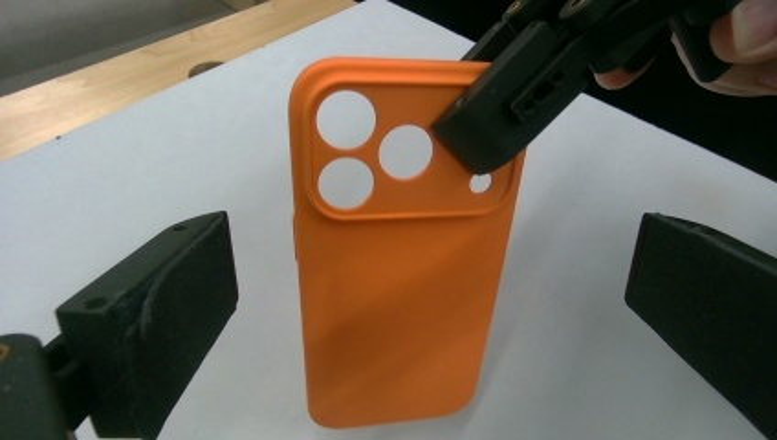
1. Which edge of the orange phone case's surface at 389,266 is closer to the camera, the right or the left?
The left edge
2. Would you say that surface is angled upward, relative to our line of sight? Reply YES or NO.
NO
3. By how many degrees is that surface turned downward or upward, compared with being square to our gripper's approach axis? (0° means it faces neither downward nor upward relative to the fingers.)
8° downward
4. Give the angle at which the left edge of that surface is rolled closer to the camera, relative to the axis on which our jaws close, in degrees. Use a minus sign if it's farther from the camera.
12
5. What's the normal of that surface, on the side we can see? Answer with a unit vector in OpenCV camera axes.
(0.20, 0.43, -0.88)
